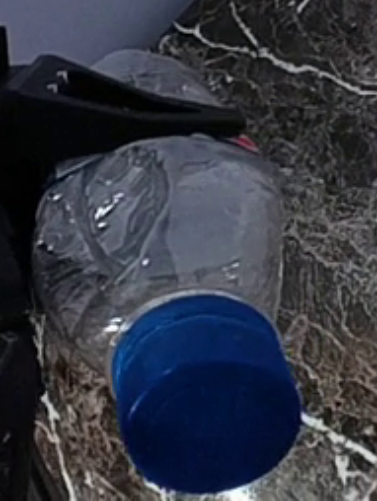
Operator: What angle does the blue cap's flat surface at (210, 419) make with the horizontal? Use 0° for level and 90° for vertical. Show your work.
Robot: Normal (right, down, forward): [-0.01, 0.33, -0.94]
Up: [-0.56, -0.35, -0.75]
Result: 53 degrees
